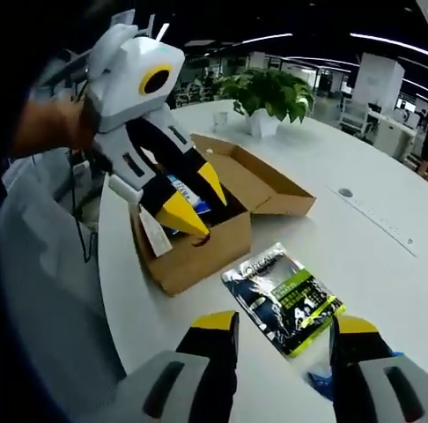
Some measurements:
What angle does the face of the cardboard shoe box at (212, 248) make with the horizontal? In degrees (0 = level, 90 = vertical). 89°.
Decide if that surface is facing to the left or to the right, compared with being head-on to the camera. To the right.
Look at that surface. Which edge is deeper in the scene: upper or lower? The lower edge.
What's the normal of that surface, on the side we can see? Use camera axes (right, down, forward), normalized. [0.44, 0.53, -0.72]
